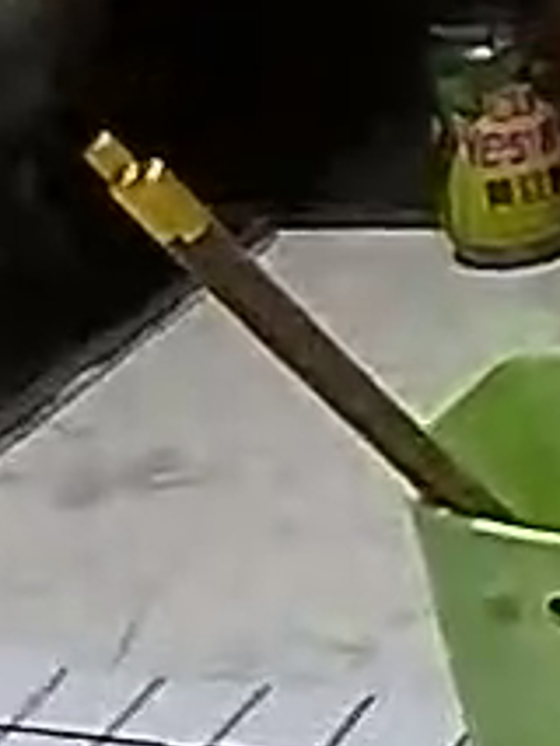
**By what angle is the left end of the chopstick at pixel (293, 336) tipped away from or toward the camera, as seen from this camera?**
Toward by 31°.

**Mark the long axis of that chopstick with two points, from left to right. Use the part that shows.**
(92, 134) and (502, 532)

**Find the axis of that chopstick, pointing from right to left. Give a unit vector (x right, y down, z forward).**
(-0.64, -0.57, -0.51)

